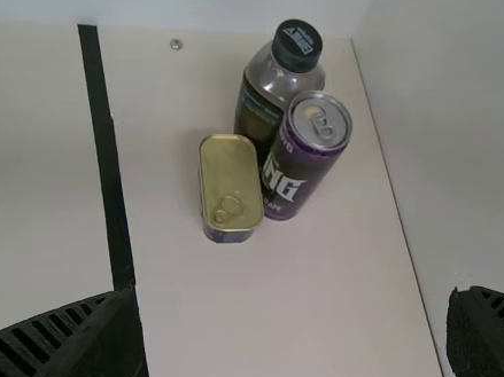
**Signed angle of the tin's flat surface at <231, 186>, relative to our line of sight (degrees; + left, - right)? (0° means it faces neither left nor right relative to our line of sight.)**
-6

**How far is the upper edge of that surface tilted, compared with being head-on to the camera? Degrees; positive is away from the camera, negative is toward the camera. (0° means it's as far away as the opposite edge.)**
23

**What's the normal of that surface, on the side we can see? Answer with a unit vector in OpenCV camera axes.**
(0.14, -0.38, -0.91)

